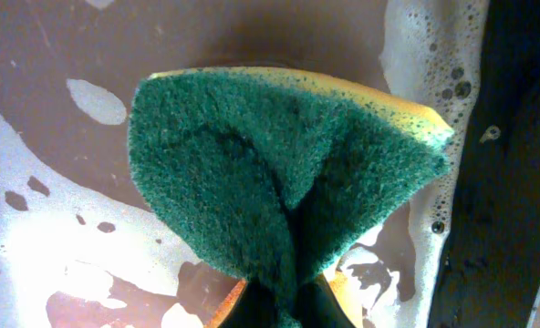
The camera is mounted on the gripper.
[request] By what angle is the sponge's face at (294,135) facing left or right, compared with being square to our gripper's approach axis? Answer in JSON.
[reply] {"direction": "left", "degrees": 7}
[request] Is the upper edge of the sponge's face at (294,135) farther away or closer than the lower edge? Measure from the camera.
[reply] Closer
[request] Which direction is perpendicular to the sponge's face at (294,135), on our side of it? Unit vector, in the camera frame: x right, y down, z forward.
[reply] [-0.19, 0.24, -0.95]
